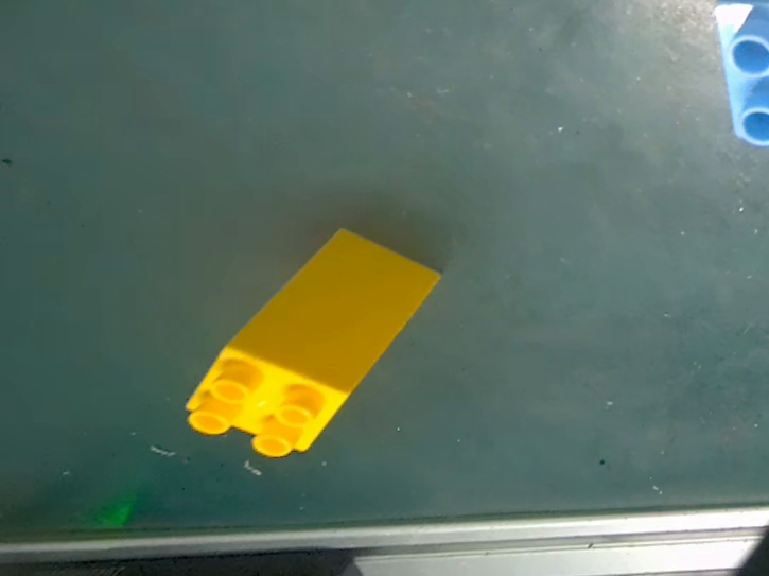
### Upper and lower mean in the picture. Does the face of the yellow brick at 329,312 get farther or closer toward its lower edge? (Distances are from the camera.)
closer

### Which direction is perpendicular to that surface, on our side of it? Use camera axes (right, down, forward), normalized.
(0.26, -0.45, -0.86)

